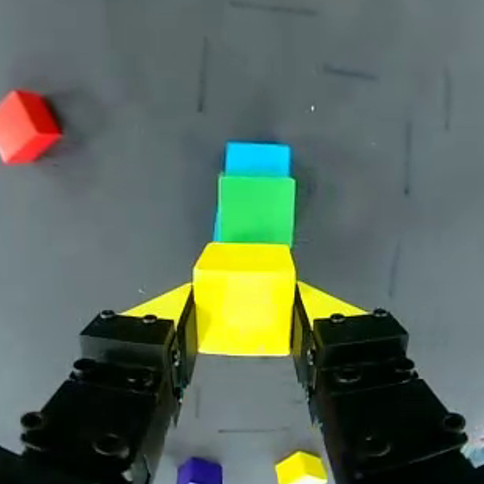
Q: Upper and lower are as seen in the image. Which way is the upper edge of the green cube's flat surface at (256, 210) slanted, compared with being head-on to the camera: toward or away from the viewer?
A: toward
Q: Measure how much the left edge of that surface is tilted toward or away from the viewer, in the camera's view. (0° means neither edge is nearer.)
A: 5° toward
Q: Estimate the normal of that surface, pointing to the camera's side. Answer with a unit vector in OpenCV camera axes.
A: [0.05, 0.30, -0.95]
